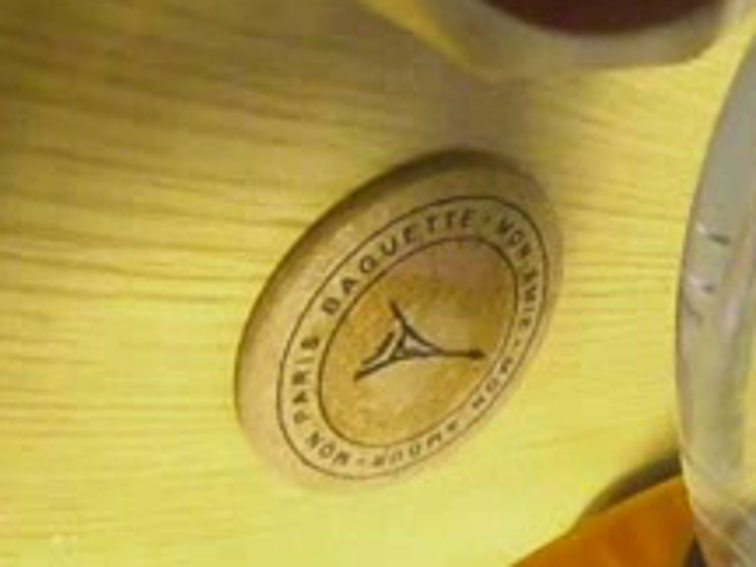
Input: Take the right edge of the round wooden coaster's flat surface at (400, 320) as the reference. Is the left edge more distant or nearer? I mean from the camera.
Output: Nearer
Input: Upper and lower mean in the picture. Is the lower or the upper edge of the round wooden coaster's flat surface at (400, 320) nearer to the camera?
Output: Upper
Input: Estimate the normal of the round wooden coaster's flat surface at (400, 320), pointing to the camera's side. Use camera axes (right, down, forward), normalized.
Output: (0.64, 0.48, -0.60)
